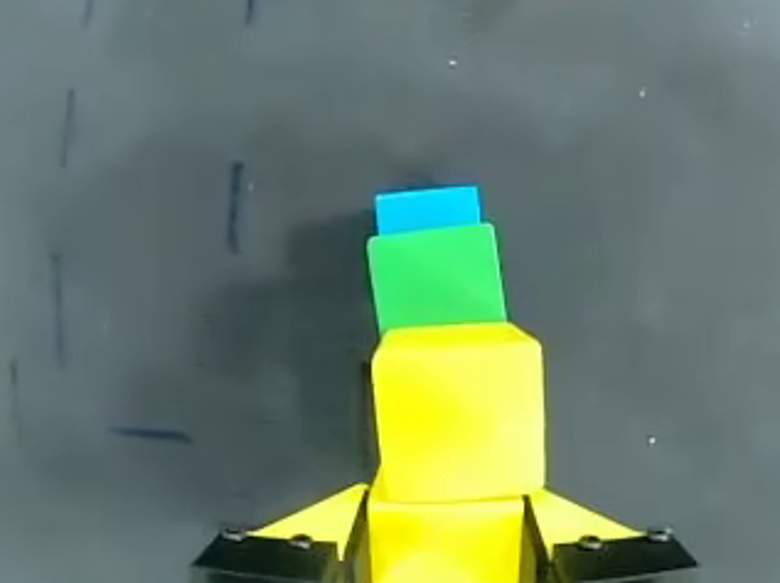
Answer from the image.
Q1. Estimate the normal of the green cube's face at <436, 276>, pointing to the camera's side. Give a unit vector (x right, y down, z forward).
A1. x=-0.05, y=0.05, z=-1.00

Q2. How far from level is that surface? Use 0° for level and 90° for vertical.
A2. 1°.

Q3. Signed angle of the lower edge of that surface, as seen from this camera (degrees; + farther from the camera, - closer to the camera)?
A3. 1

